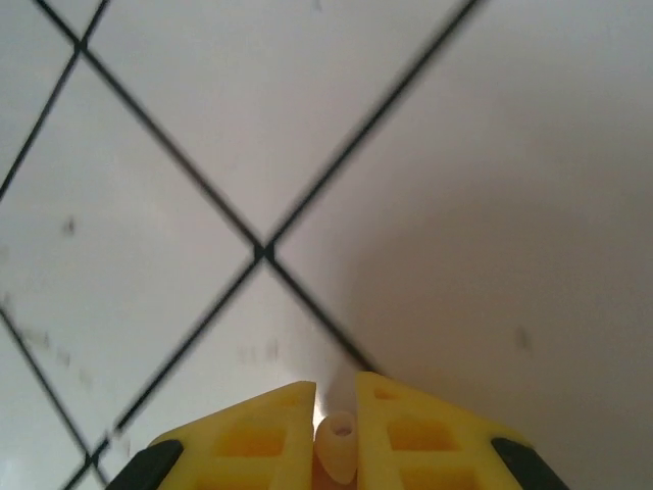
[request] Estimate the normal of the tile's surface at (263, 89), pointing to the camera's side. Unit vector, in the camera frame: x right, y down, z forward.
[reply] (-0.39, 0.01, -0.92)
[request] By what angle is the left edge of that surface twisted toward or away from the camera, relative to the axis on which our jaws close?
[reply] 22 degrees away
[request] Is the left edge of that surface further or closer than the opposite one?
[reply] further
